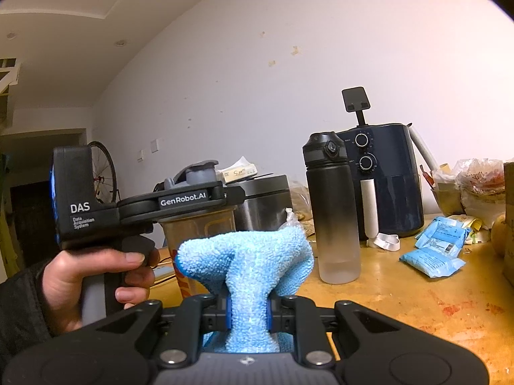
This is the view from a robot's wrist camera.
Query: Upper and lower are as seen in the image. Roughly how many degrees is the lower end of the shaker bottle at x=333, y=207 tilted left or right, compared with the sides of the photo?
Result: 8° right
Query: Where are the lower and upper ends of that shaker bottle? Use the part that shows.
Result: x=340, y=283 and x=320, y=132
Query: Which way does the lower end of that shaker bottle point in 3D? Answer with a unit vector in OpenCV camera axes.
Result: (0.18, 0.98, 0.05)
